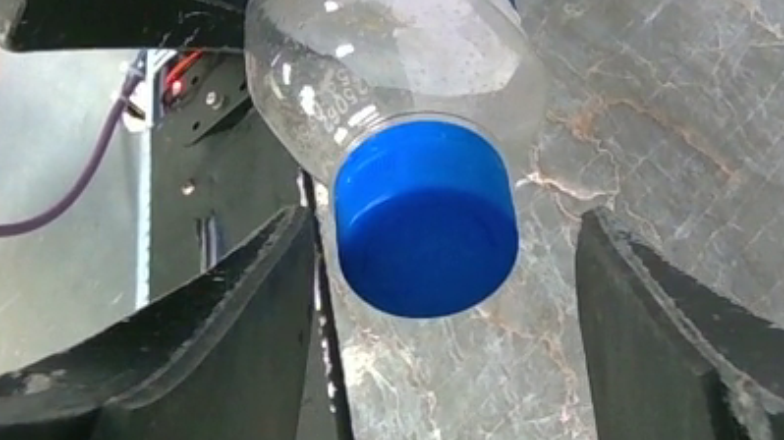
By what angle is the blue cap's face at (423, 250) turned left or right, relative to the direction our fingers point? Right by 8 degrees
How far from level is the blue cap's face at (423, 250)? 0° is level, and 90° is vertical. 72 degrees
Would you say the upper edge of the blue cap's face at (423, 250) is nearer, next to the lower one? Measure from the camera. Yes
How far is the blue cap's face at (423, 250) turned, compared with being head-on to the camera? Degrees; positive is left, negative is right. -7
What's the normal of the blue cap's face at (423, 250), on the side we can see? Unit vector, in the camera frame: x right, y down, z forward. [0.06, 0.55, -0.83]
